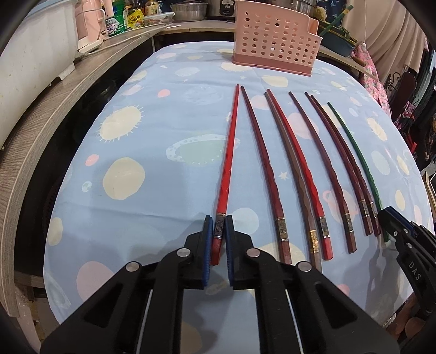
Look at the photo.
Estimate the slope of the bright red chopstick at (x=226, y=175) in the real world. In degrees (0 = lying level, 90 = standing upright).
0 degrees
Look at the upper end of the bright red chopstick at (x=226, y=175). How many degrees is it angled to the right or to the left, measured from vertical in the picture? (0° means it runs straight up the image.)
8 degrees right
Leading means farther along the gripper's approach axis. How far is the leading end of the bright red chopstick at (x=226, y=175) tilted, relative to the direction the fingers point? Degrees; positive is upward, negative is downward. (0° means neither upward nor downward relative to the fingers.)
44
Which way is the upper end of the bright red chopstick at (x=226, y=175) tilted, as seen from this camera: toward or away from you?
Away
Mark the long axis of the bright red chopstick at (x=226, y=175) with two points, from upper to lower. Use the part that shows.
(x=237, y=84) and (x=213, y=265)
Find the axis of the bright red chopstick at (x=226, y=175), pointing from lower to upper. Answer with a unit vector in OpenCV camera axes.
[0.14, -0.85, 0.50]
